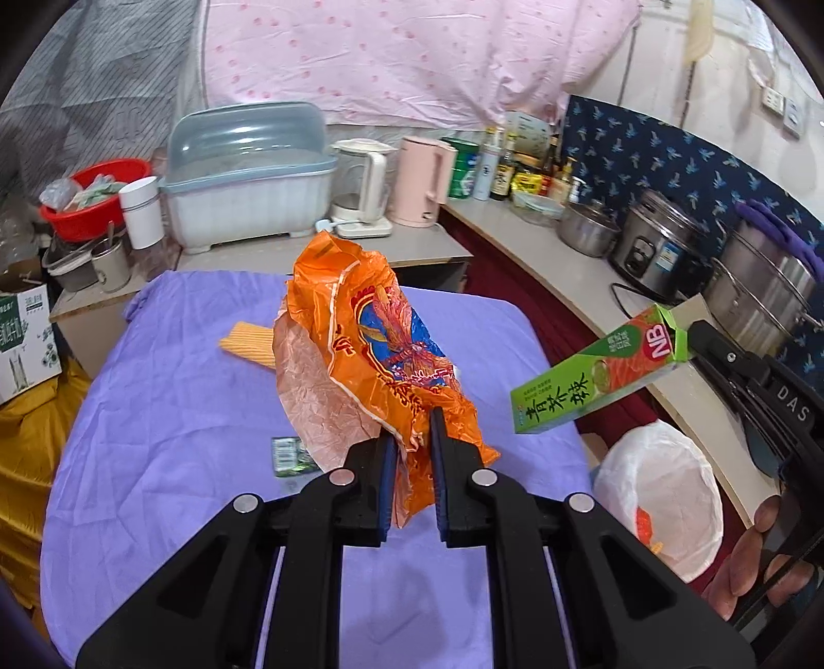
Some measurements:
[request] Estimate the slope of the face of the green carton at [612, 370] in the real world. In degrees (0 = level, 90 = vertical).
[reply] 83°
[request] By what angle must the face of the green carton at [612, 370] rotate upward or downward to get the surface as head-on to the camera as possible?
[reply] Turn it 5° downward
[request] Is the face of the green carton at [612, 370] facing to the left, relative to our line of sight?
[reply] Yes
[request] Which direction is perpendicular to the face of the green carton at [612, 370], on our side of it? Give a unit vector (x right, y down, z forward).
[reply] x=-0.94, y=-0.14, z=-0.31
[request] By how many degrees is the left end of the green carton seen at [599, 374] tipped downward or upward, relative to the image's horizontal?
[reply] 30° downward
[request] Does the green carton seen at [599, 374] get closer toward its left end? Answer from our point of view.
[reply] No
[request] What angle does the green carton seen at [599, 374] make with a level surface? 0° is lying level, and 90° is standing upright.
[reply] 71°
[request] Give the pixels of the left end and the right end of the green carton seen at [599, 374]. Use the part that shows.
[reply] [510, 420] and [683, 322]
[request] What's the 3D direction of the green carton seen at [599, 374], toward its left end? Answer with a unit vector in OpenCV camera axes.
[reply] x=-0.35, y=0.48, z=0.81
